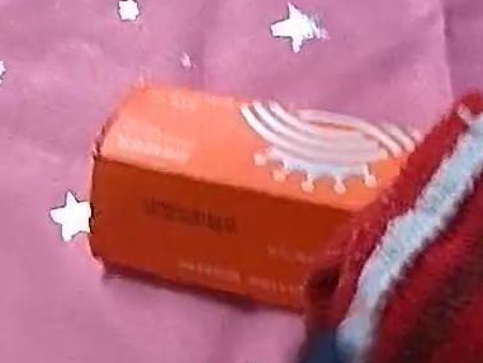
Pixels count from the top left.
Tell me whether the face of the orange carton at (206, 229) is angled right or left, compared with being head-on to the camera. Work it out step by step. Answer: Normal (right, down, forward): (-0.36, 0.34, -0.87)
Result: left
